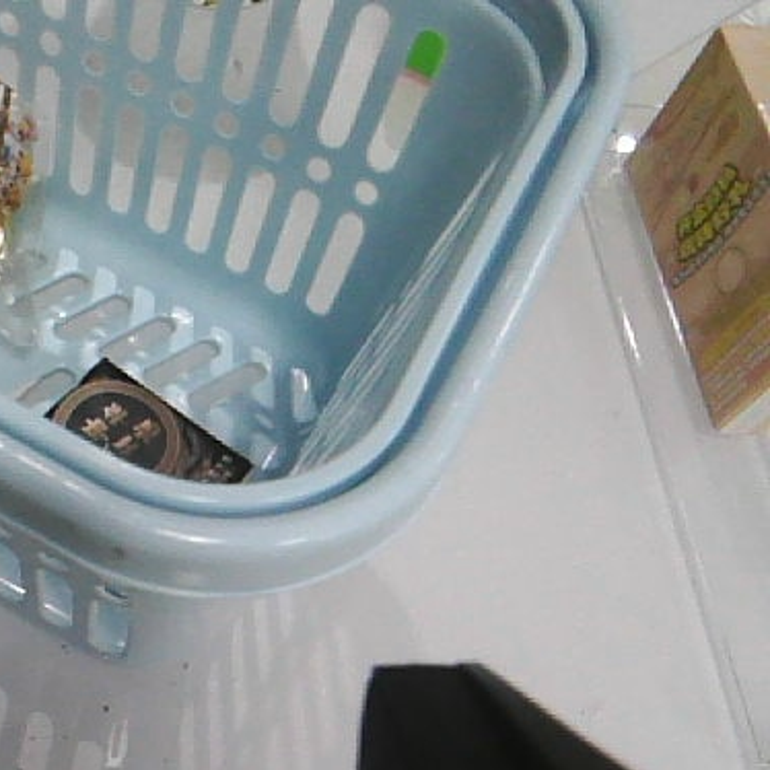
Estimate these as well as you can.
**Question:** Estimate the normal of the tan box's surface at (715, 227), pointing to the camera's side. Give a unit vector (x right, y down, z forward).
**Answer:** [-0.94, -0.05, -0.34]

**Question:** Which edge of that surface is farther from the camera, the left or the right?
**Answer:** the left edge

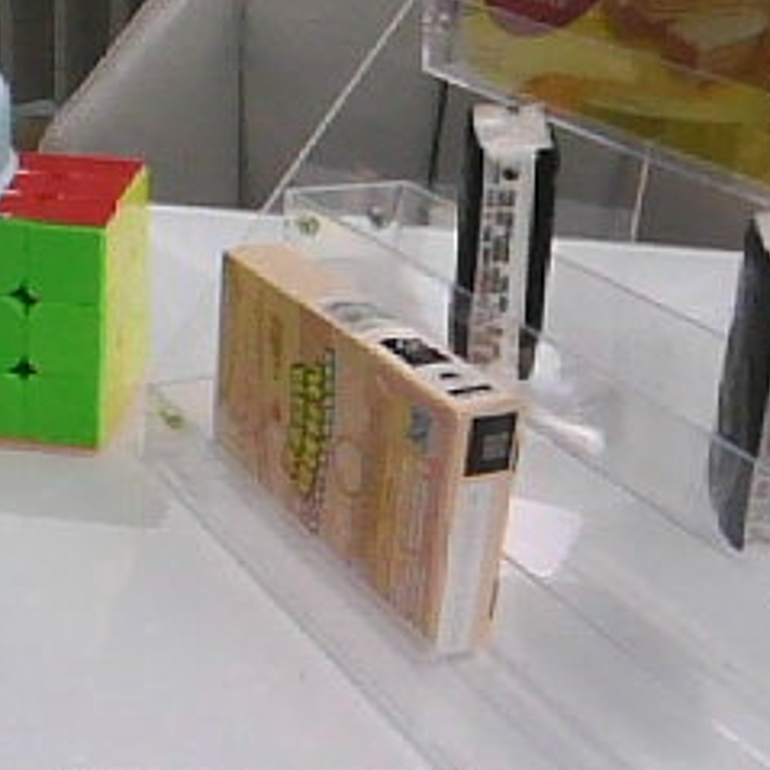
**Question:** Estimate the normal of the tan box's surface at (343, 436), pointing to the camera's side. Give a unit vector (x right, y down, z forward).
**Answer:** [-0.85, 0.11, -0.51]

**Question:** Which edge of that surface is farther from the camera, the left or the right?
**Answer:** the left edge

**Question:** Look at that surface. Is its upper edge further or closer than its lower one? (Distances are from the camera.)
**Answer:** closer

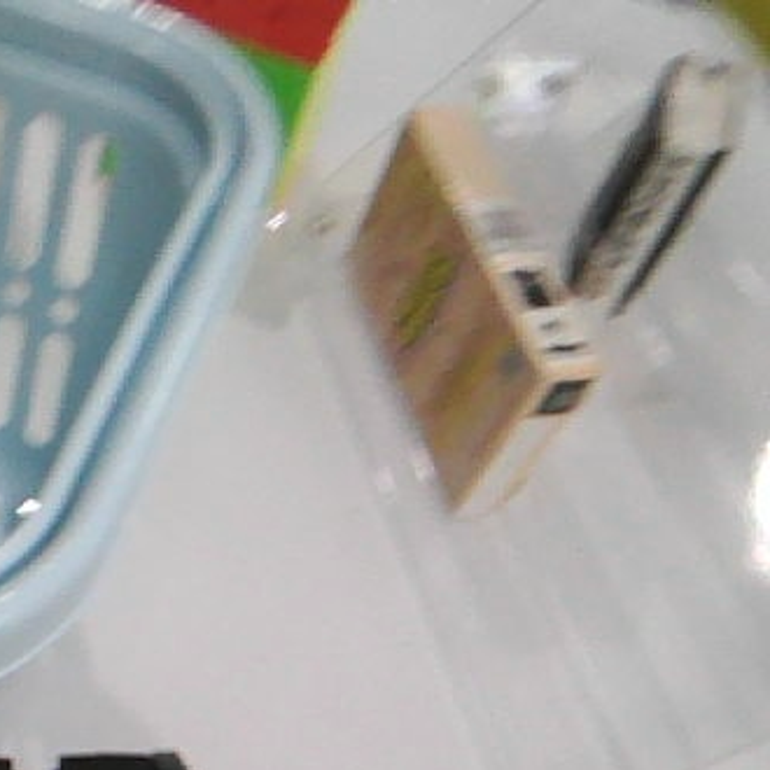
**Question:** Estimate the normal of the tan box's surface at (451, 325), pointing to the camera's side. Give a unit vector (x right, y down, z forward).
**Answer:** [-0.88, 0.01, -0.47]

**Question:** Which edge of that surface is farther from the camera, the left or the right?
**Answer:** the left edge

